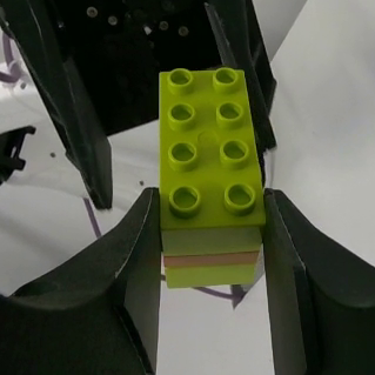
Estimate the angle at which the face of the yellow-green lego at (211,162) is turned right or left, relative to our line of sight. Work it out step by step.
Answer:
Normal (right, down, forward): [-0.06, -0.50, -0.86]
Result: Left by 1°
